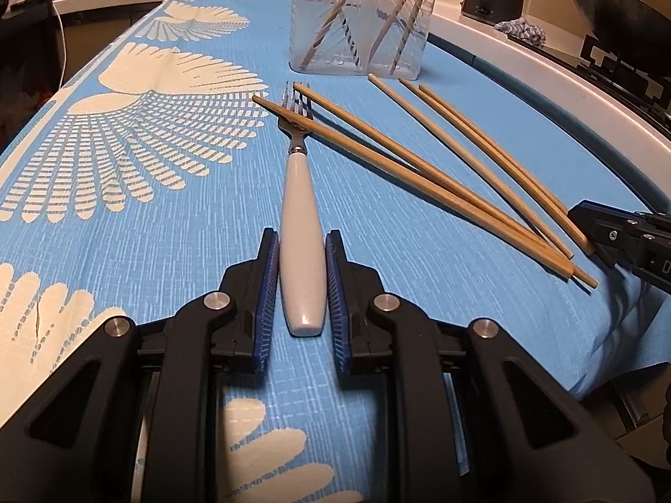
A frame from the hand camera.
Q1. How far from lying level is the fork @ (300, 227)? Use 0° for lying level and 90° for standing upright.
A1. 3°

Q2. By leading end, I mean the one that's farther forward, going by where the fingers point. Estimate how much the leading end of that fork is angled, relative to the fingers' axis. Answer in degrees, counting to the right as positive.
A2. -2

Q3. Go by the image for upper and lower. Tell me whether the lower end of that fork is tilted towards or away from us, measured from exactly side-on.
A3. Towards us

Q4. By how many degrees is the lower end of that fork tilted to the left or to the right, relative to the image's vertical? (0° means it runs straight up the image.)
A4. To the right by 3°

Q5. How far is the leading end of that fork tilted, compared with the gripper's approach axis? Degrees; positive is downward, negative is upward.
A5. -16

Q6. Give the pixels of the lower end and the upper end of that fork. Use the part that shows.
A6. (305, 336) and (294, 117)

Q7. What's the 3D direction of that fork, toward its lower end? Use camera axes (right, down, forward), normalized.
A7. (0.12, 0.74, -0.67)

